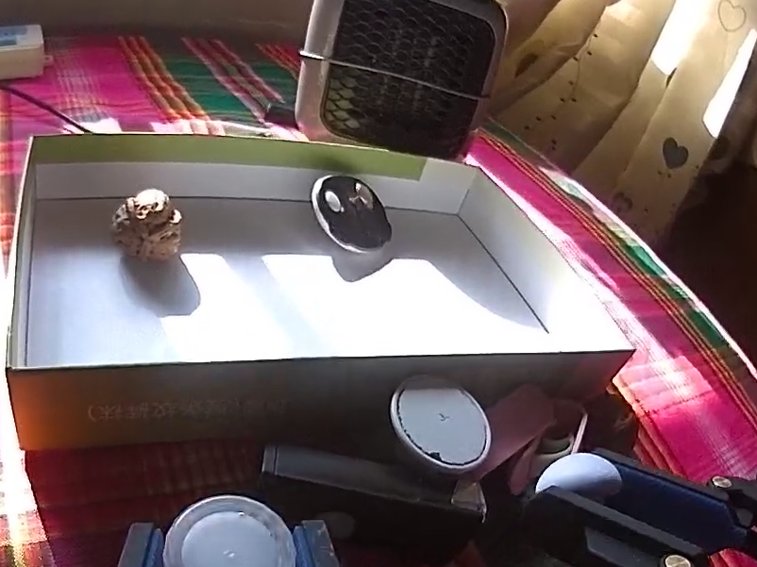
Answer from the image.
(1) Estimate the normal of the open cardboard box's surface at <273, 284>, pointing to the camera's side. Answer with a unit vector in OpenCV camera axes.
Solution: [0.33, -0.76, -0.56]
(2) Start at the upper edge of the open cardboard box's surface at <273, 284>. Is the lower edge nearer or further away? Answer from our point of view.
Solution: nearer
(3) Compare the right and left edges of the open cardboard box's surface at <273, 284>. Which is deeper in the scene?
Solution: the right edge
